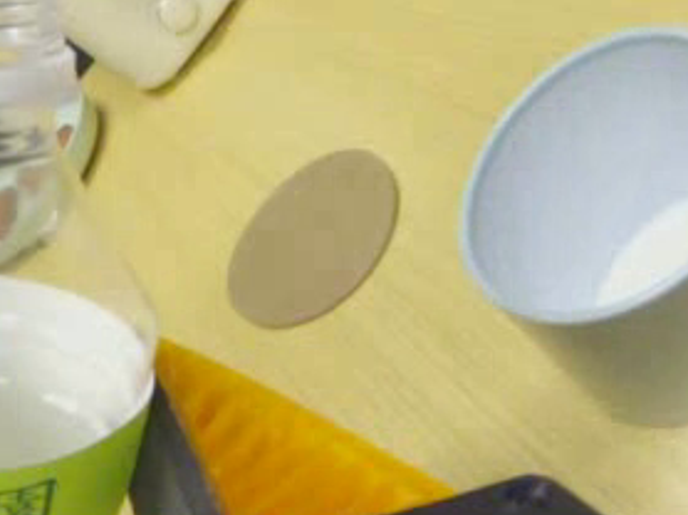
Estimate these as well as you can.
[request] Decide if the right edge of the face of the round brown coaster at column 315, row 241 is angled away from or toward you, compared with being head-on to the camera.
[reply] Toward.
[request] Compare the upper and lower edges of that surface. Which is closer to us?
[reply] Lower.
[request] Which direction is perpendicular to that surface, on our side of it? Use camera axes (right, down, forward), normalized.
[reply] [-0.62, -0.52, -0.59]
